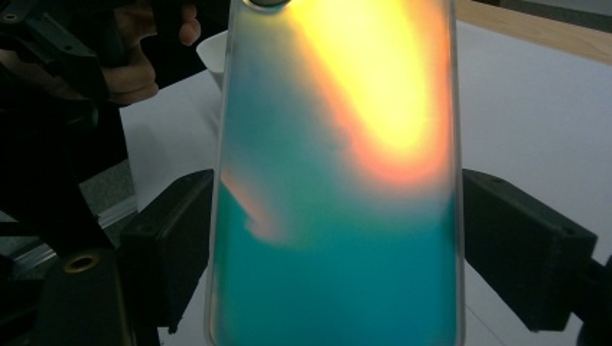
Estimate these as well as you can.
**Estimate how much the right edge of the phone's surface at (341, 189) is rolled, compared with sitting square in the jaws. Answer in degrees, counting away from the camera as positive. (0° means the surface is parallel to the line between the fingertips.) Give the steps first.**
Normal (right, down, forward): [-0.03, -0.16, -0.99]
Line between the fingertips: [1.00, 0.01, 0.01]
Result: -2

